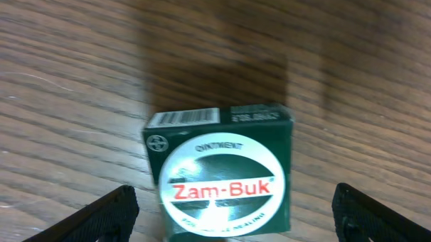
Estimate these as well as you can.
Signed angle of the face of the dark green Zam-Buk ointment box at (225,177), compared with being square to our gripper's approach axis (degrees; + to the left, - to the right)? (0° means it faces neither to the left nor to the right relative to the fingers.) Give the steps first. Normal (right, down, forward): x=-0.02, y=0.31, z=-0.95
Fingers: x=0.06, y=-0.46, z=0.88
Result: -2
